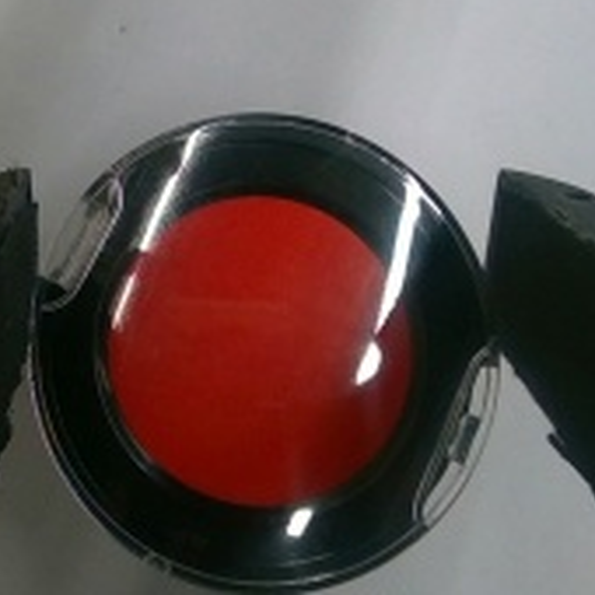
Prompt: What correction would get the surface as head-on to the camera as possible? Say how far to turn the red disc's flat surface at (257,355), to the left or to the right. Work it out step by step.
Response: Normal (right, down, forward): (0.14, -0.15, -0.98)
Result: turn it left by 5 degrees

